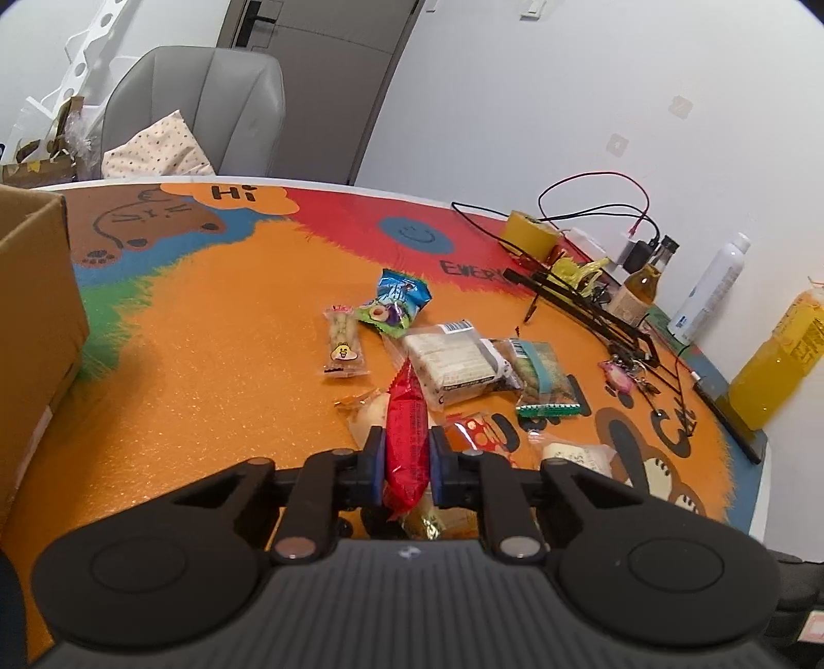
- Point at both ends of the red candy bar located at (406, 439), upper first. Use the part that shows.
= (409, 359) and (404, 518)
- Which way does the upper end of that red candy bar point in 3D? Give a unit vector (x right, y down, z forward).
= (0.02, -0.61, 0.79)
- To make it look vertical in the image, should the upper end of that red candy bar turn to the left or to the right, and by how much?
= Turn it 2° left
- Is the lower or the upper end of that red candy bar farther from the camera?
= Upper
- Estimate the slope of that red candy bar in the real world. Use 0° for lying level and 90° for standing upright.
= 1°
